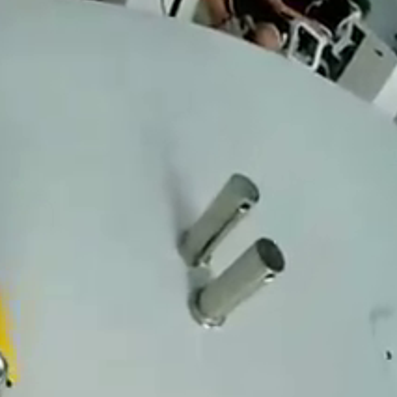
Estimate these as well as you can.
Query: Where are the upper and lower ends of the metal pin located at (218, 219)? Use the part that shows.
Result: (250, 179) and (184, 258)
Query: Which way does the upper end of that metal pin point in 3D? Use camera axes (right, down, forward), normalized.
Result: (0.50, -0.64, -0.59)
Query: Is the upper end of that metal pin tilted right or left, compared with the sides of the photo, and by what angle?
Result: Right by 40°
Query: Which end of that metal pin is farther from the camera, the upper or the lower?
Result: Lower
